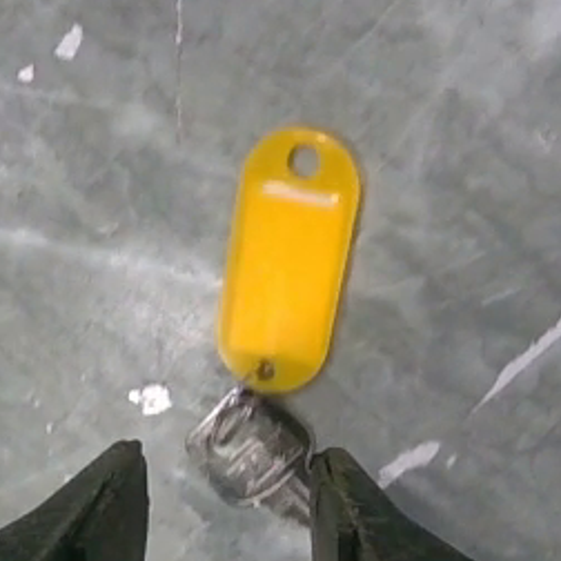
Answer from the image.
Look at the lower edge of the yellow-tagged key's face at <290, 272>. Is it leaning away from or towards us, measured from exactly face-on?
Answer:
away from us
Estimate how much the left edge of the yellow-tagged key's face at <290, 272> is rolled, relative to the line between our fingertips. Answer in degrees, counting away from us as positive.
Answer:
16
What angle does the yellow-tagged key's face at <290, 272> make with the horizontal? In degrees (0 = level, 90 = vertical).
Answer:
1°
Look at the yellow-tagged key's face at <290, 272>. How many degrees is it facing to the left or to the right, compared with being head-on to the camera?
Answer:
to the left by 15°
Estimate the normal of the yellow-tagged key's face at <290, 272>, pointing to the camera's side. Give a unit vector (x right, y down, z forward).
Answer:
[-0.26, 0.16, -0.95]
